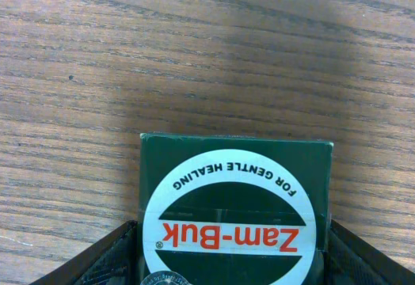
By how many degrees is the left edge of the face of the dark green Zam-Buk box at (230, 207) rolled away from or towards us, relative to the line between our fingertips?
0°
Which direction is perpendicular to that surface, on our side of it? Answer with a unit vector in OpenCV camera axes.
(-0.06, -0.02, -1.00)
